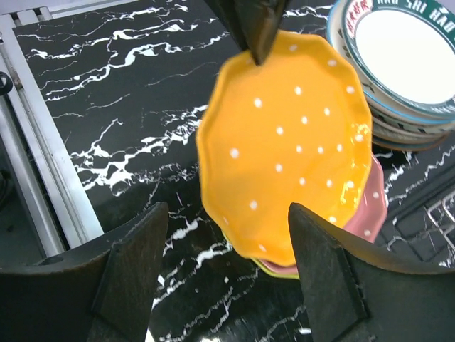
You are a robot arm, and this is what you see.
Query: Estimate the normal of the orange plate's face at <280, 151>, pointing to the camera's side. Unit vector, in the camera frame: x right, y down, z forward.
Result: x=0.48, y=0.10, z=-0.87
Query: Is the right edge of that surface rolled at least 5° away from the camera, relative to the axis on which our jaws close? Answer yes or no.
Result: Yes
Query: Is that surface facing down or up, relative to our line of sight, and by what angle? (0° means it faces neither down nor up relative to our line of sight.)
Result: 4° down
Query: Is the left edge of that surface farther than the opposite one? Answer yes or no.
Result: No
